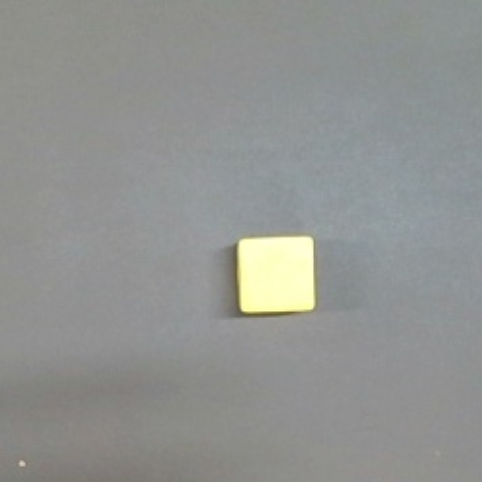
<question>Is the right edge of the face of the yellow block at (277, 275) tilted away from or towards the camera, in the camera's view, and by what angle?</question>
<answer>0°</answer>
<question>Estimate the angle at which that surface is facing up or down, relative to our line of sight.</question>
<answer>2° up</answer>
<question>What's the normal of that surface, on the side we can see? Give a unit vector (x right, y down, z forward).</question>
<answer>[-0.04, -0.08, -1.00]</answer>
